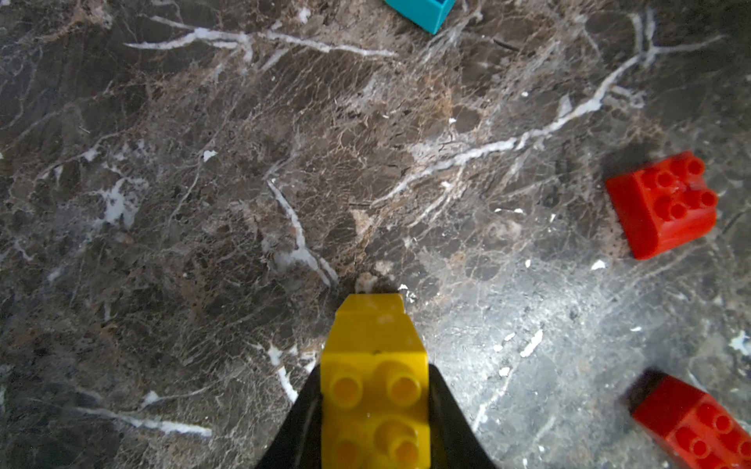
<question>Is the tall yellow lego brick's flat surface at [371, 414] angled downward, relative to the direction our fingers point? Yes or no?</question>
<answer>no</answer>
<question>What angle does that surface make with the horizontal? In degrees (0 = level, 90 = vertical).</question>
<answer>6 degrees</answer>
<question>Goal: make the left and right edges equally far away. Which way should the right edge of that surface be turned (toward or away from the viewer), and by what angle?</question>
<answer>turn it toward the viewer by 1 degree</answer>
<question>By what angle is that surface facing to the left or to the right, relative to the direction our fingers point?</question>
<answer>0 degrees</answer>
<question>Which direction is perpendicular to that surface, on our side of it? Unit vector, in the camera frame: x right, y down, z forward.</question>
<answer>(0.03, -0.11, -0.99)</answer>
